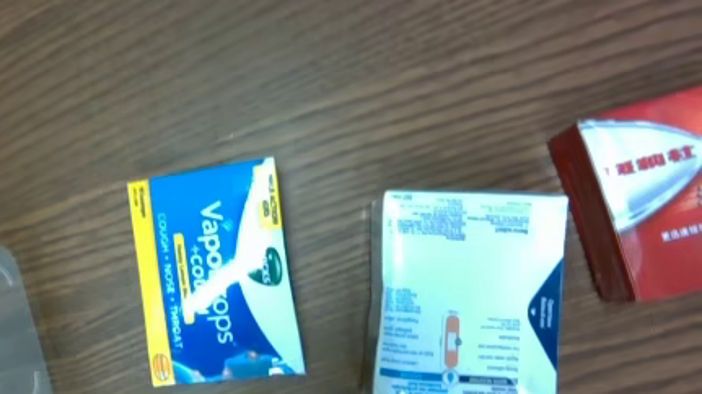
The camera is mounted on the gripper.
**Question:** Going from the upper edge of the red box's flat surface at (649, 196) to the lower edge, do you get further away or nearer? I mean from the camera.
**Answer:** Nearer.

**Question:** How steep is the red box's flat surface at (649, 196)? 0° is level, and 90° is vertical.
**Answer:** 5 degrees.

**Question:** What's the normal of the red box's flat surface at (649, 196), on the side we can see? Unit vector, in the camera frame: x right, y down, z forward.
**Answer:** (0.02, -0.15, -0.99)

